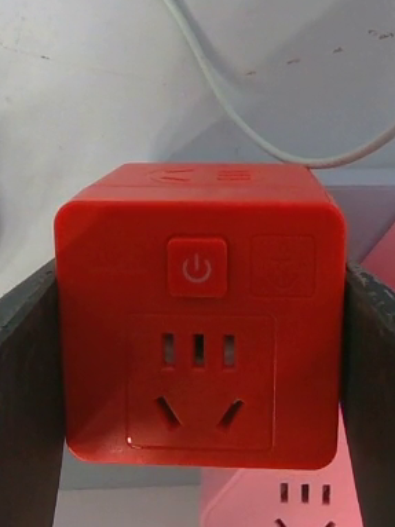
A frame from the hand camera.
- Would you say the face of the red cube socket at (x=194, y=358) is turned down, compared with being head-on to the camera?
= yes
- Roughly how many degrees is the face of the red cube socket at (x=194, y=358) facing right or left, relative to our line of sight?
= 6° left
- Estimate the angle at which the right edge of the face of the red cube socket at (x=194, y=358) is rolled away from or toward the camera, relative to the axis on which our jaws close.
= 5° toward
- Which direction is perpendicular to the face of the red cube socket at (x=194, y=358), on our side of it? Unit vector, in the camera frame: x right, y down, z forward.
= [-0.10, 0.24, -0.96]
